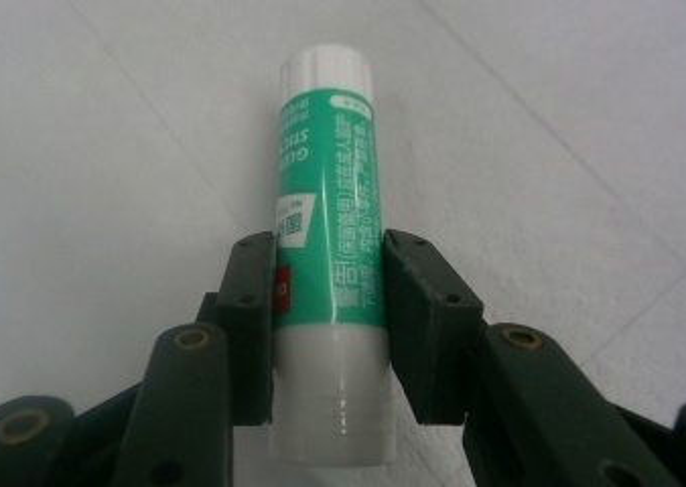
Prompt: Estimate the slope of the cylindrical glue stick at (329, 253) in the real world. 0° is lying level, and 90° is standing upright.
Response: 3 deg

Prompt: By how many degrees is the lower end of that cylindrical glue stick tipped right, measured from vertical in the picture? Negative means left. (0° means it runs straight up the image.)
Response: 1

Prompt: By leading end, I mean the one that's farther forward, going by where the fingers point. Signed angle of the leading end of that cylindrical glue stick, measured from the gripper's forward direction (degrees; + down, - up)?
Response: -57

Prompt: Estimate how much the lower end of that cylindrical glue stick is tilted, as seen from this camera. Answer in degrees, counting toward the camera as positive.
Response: 16

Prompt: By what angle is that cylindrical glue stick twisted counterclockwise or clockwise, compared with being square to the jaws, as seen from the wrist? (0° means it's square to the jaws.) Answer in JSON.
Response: {"direction": "none", "degrees": 0}

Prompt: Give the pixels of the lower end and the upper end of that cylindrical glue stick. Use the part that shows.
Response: (334, 465) and (325, 45)

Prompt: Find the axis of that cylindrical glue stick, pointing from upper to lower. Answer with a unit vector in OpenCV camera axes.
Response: x=0.03, y=0.97, z=-0.25

